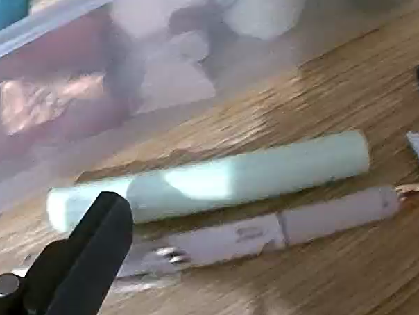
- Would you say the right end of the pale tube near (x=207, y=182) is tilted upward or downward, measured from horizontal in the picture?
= up
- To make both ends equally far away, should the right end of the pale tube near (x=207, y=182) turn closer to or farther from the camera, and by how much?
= turn it 2° farther from the camera
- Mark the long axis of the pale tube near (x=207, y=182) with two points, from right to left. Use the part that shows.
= (x=369, y=155) and (x=45, y=201)
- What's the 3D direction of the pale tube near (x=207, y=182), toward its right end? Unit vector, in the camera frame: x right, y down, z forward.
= [0.99, -0.15, -0.02]
